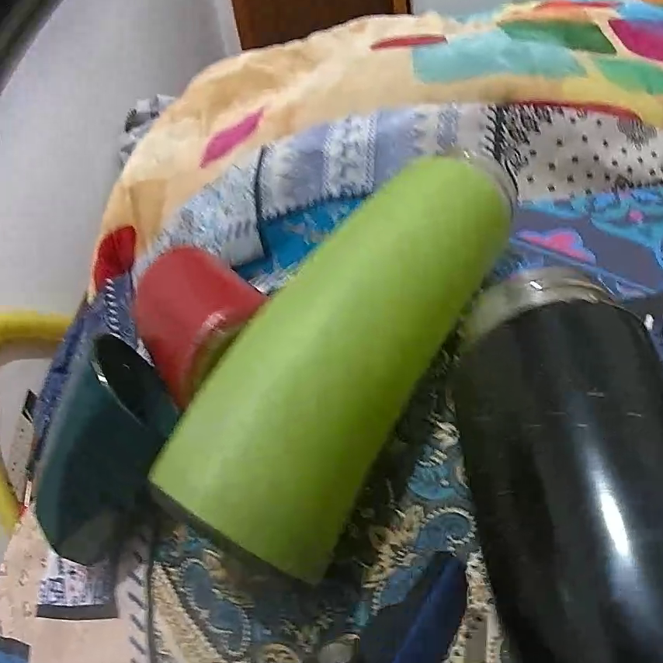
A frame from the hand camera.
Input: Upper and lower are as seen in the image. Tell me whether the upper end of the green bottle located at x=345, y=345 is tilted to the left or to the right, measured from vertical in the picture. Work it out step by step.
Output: Ends: upper x=492, y=162; lower x=237, y=552
Result: to the right
